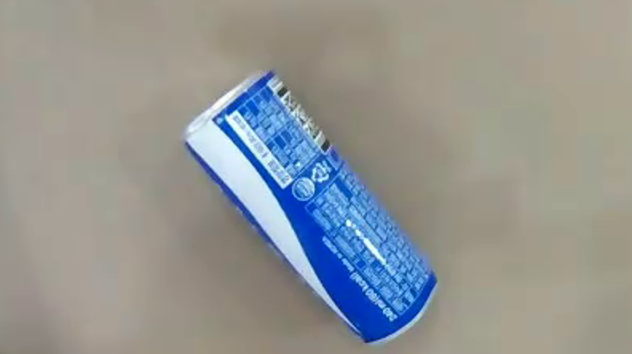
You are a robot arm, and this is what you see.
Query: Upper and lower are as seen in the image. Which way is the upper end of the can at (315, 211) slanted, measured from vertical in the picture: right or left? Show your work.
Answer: Ends: upper (223, 95); lower (411, 323)
Result: Left
